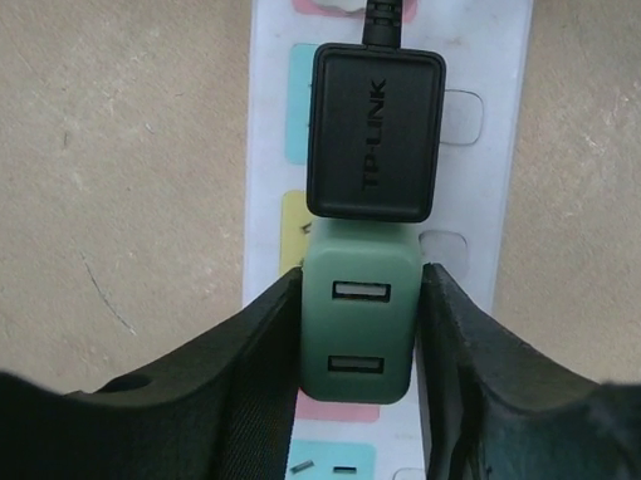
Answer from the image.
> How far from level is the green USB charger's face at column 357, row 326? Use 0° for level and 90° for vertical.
2 degrees
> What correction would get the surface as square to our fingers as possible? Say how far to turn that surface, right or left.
turn it left by 3 degrees
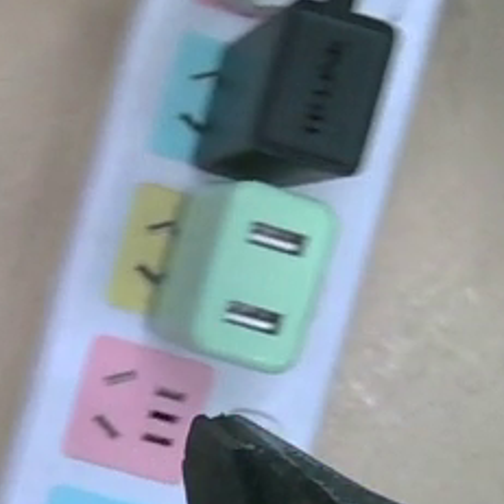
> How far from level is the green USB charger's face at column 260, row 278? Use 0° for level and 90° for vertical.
1 degree
